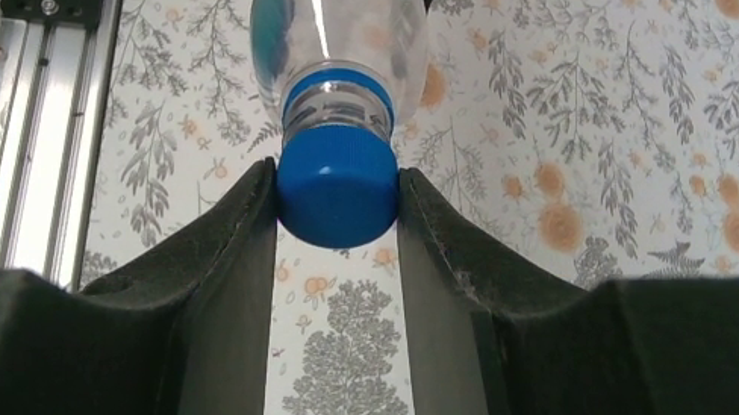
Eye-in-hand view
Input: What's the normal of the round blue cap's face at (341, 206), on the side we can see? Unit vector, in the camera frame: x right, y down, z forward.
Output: x=0.07, y=0.73, z=-0.68
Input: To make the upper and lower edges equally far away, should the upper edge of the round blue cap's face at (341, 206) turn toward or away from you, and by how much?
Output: turn it 47 deg away from me
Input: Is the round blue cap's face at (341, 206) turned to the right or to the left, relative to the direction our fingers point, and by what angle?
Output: 3 deg right
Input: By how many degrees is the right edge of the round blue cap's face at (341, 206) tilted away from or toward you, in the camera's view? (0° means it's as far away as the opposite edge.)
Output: 3 deg away
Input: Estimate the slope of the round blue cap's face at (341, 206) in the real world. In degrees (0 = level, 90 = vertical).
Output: 58 deg
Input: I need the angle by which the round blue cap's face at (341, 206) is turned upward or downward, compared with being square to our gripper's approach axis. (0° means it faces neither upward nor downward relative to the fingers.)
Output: 13 deg up
